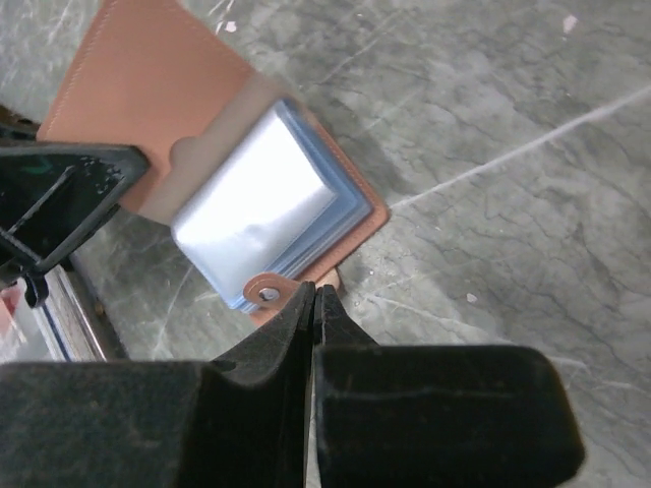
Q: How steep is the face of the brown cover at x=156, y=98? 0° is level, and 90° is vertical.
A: 54°
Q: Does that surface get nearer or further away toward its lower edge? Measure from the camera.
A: further away
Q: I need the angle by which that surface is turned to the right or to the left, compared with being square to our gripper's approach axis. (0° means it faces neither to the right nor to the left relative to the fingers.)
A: 8° right
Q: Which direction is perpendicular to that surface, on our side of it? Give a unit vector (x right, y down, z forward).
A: x=0.11, y=0.67, z=-0.74
